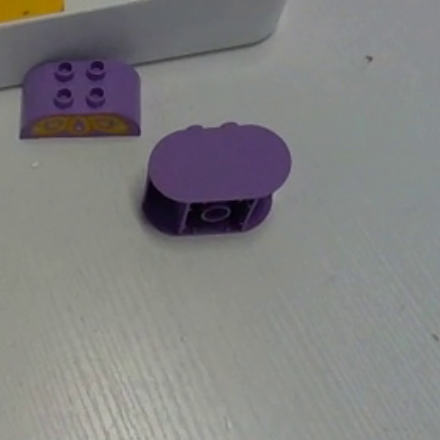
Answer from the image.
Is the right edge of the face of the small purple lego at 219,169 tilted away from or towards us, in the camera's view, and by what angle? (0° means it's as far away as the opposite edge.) Away by 11°.
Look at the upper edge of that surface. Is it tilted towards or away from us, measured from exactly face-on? Away.
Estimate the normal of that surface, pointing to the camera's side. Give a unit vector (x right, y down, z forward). [0.17, -0.49, -0.85]
